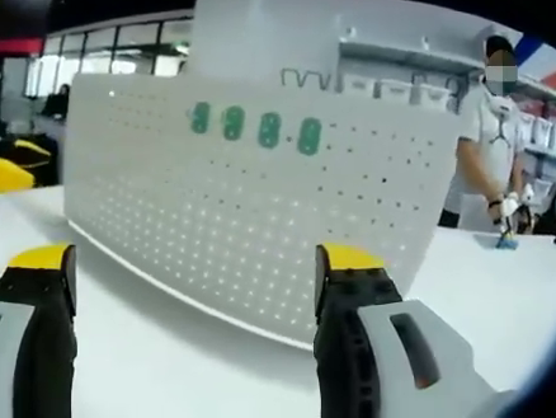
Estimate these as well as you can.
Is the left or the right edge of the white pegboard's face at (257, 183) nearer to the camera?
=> Right.
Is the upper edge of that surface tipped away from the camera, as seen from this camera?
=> No.
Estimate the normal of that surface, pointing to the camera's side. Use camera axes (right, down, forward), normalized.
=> [-0.27, 0.27, -0.93]
